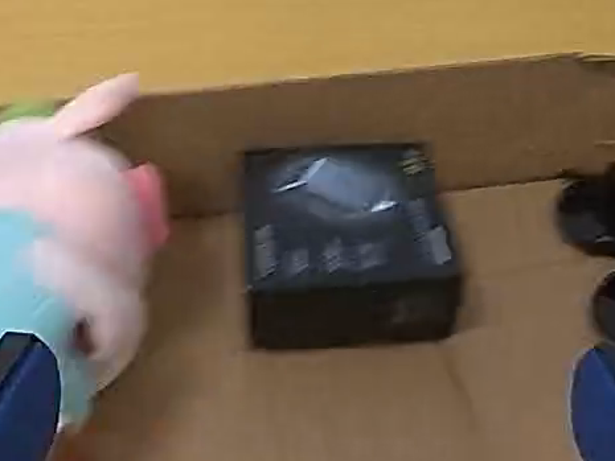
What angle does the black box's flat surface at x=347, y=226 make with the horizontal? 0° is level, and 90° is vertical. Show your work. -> Normal (right, down, forward): [0.02, -0.71, -0.70]
Up: [0.03, -0.73, -0.69]
Result: 1°
